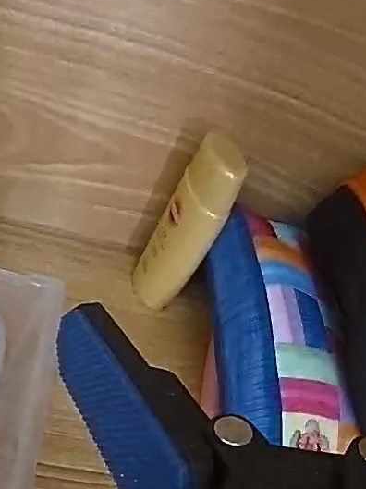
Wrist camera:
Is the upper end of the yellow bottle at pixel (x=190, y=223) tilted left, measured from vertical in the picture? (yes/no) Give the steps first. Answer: Ends: upper (x=229, y=138); lower (x=145, y=306)
Result: No.
